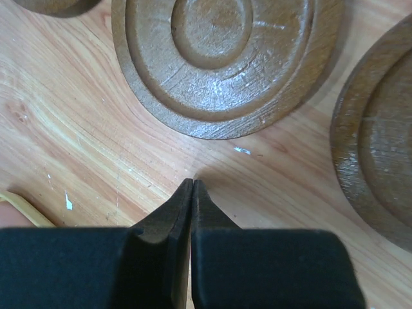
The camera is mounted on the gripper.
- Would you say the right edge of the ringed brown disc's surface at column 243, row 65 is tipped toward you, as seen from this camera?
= yes
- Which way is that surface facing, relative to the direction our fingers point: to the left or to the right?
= left
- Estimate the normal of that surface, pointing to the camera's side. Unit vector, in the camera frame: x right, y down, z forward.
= [-0.42, 0.23, -0.88]
